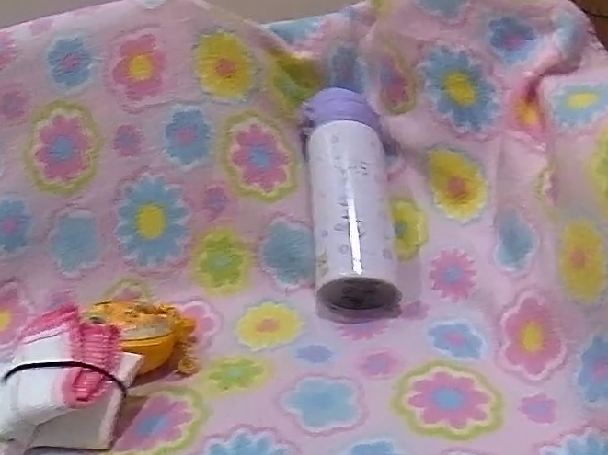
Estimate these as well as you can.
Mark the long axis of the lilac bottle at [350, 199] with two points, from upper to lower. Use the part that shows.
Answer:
[340, 88] and [354, 311]
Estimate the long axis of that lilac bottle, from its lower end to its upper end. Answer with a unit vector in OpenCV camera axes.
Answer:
[0.01, -0.86, 0.51]
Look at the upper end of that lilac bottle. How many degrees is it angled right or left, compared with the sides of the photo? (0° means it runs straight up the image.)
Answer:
4 degrees left
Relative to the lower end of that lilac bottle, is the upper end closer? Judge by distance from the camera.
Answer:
no
